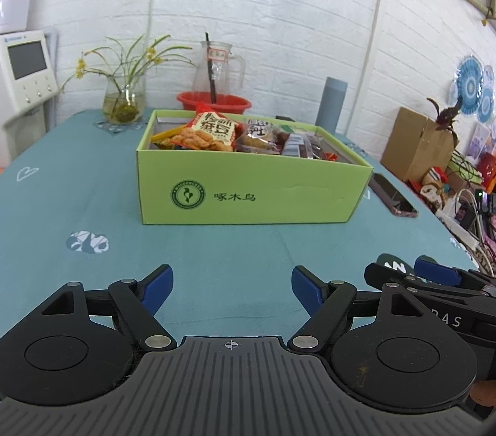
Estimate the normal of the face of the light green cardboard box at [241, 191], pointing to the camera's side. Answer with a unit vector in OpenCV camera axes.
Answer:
x=0.23, y=0.62, z=-0.75
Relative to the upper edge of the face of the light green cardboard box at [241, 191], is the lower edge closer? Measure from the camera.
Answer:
No
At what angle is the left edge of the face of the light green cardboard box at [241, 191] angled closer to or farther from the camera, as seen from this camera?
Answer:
Closer by 15 degrees
